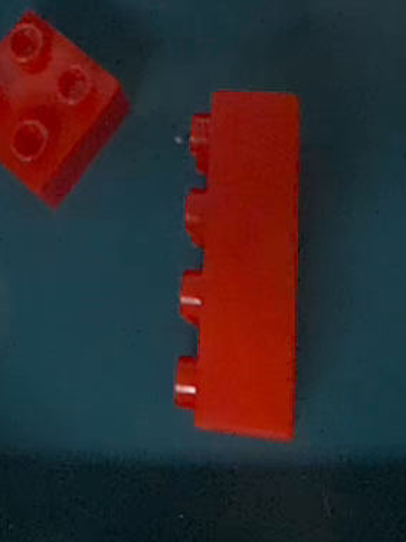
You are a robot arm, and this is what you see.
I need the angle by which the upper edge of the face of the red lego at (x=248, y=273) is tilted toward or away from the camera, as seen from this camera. 7 degrees away from the camera.
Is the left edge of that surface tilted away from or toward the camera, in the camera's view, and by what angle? 2 degrees away from the camera.
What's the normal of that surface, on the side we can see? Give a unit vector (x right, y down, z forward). (-0.07, -0.12, -0.99)
